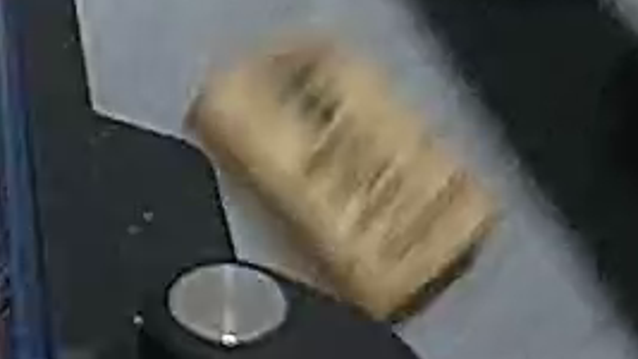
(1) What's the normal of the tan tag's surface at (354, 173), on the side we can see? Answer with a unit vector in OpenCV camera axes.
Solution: (0.36, -0.48, -0.80)
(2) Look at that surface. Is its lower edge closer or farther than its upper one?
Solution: closer
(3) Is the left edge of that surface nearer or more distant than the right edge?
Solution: nearer
